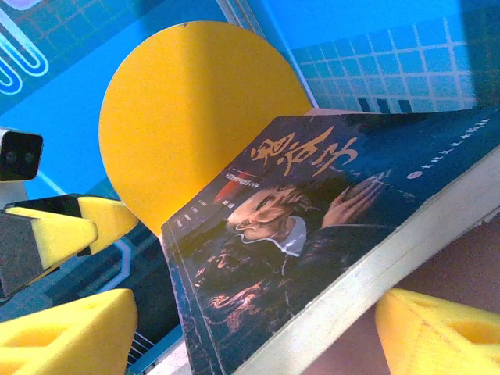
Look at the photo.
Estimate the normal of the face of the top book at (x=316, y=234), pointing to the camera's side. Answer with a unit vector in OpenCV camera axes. [-0.56, -0.76, -0.34]
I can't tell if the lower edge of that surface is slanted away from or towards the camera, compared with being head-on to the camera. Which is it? towards
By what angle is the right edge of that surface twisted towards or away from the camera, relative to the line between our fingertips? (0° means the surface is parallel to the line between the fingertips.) 33 deg towards
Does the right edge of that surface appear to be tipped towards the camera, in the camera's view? yes
